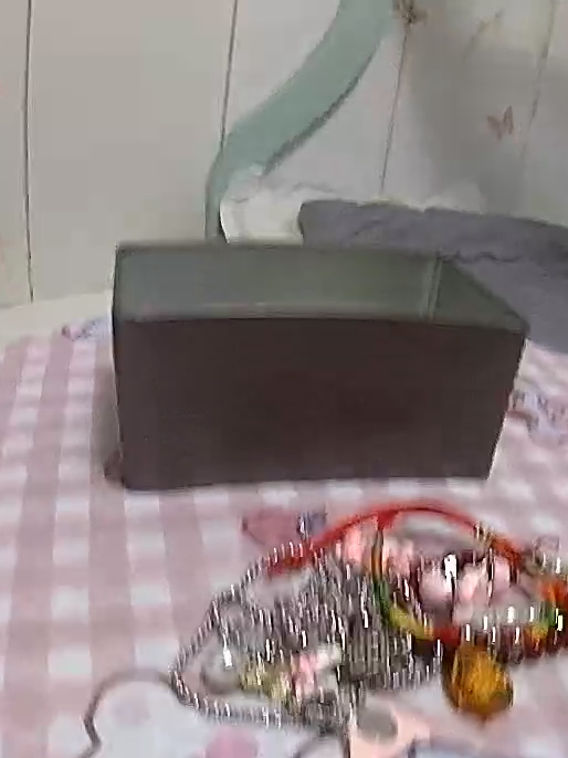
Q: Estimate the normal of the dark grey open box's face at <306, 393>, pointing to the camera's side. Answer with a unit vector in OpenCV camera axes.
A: x=0.20, y=0.43, z=-0.88
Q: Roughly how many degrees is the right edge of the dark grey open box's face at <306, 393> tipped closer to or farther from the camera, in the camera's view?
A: 15 degrees farther from the camera.
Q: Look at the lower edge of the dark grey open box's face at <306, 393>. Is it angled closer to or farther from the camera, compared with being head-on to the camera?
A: Farther from the camera.
